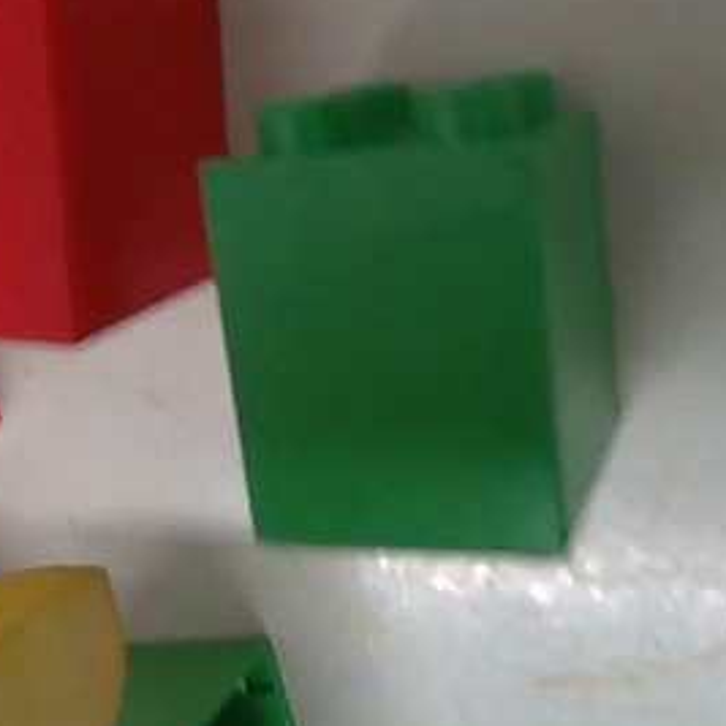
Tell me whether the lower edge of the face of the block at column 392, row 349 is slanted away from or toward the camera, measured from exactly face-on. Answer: Away from the camera.
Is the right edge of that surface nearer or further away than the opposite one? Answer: Nearer.
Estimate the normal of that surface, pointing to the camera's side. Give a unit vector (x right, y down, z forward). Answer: x=-0.36, y=0.32, z=-0.88
